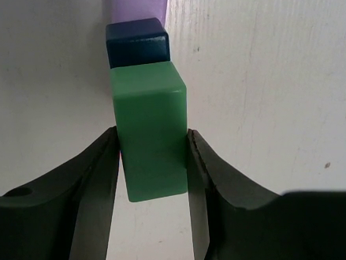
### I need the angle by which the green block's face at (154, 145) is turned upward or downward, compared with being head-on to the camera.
36° down

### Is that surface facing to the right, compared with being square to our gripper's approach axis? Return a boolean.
true

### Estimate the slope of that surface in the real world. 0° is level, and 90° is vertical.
1°

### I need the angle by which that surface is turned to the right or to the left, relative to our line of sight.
10° right

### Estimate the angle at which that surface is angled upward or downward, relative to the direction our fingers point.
22° up

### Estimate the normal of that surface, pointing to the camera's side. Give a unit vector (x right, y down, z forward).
x=0.18, y=0.55, z=-0.81

